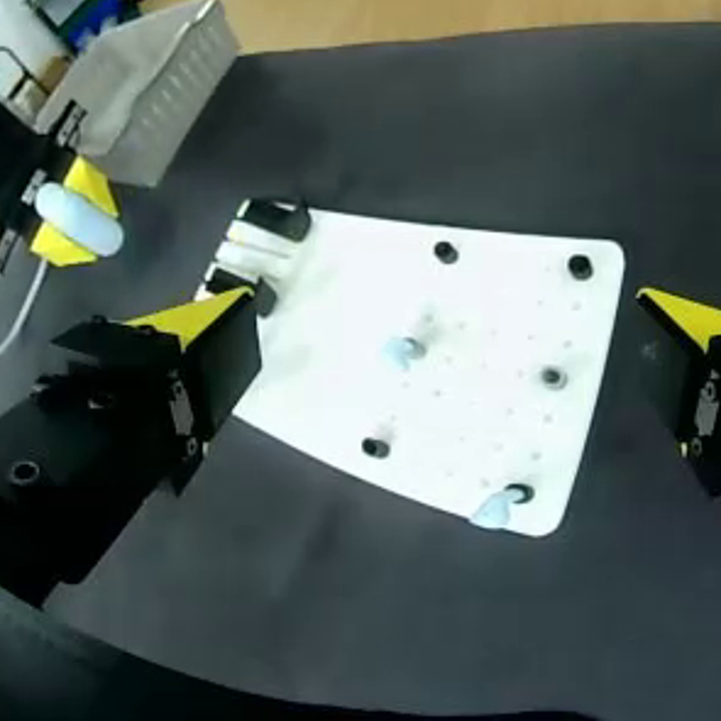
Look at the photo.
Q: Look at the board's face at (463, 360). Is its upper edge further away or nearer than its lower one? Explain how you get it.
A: Normal (right, down, forward): x=-0.51, y=-0.27, z=-0.82
Result: further away
